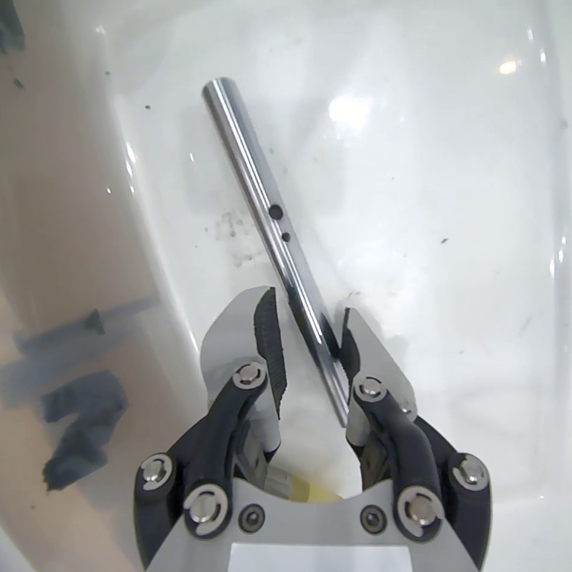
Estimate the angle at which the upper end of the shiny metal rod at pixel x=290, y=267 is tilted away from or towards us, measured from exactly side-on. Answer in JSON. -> {"direction": "towards", "degrees": 1}
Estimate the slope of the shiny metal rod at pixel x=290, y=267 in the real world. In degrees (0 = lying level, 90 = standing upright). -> 2 deg
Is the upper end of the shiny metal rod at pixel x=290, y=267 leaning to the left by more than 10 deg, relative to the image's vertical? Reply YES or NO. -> YES
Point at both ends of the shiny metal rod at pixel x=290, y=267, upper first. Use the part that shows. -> x=214, y=79 and x=352, y=422
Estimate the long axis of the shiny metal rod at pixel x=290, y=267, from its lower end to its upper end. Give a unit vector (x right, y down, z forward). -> (-0.38, -0.92, -0.06)
